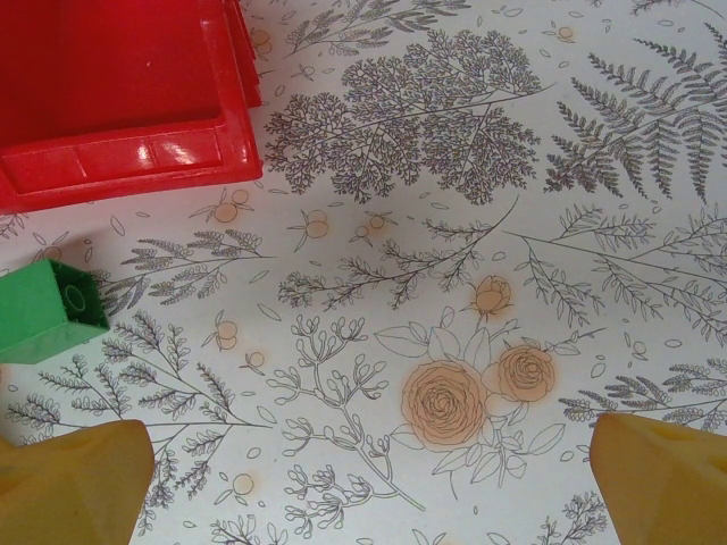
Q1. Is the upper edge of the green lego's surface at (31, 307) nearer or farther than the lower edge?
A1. Farther.

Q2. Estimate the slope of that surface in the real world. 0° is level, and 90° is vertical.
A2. 1°.

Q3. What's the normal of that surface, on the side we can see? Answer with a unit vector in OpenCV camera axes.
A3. x=0.00, y=-0.22, z=-0.98

